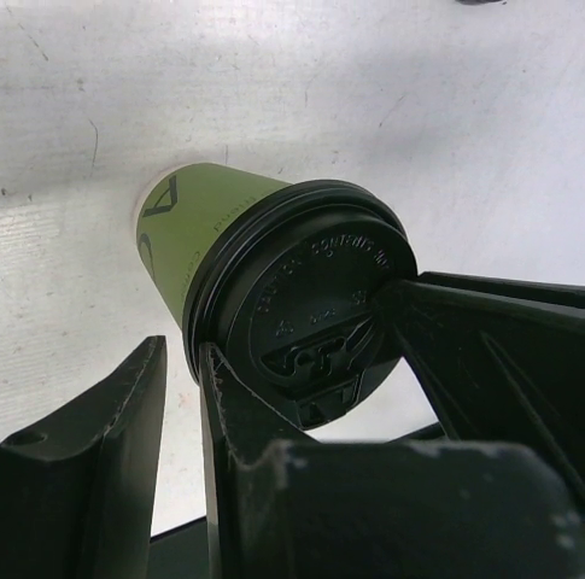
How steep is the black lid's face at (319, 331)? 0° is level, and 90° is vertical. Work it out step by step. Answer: Normal (right, down, forward): x=0.54, y=0.32, z=-0.78
Up: x=0.56, y=0.44, z=-0.71
Result: 8°
